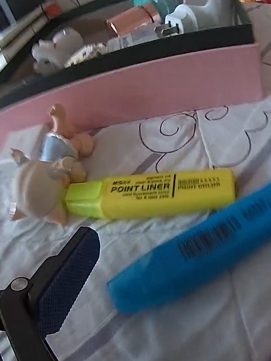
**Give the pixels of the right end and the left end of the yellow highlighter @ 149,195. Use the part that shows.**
235,185 and 65,202

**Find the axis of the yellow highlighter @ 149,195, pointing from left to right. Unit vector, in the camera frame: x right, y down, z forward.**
x=0.92, y=-0.11, z=-0.39

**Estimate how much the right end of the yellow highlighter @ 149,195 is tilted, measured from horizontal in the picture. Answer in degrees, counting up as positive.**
6

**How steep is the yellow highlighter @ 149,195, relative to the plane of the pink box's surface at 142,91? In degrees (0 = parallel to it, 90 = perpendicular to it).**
1°

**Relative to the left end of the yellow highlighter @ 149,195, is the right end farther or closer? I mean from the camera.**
closer

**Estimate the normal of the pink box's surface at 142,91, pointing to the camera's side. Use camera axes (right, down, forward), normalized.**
x=-0.14, y=0.82, z=-0.55

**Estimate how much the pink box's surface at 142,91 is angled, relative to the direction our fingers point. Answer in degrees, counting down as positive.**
35

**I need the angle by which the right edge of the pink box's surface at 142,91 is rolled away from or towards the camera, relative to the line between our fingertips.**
away from the camera by 1°

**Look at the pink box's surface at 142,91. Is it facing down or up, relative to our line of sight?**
down

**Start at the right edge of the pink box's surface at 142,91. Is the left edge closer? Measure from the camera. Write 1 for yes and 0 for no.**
0

